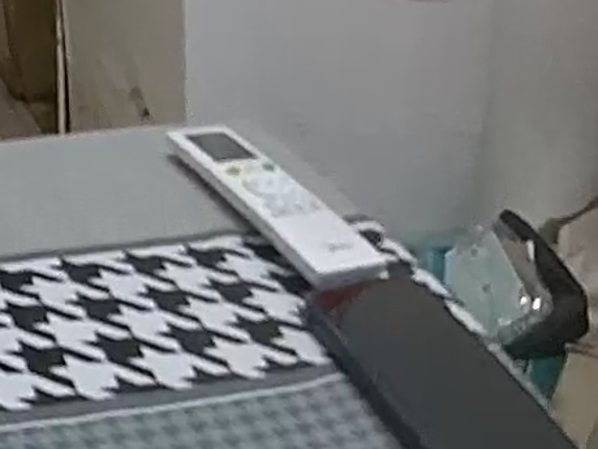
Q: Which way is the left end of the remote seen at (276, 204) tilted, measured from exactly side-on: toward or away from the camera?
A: away from the camera
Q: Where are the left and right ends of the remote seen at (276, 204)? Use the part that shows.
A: (173, 122) and (372, 292)
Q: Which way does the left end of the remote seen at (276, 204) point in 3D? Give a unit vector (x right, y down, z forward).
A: (-0.56, -0.44, 0.71)
